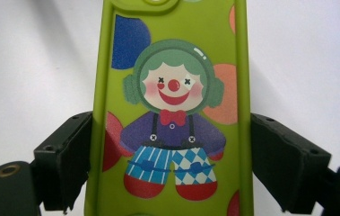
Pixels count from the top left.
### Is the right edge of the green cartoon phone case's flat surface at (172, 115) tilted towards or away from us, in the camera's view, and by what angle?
Away from us by 6°.

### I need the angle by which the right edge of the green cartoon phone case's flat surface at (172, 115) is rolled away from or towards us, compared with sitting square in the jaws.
Towards us by 1°.

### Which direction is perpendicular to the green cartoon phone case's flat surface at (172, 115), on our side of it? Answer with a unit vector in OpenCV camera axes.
x=0.09, y=-0.16, z=-0.98

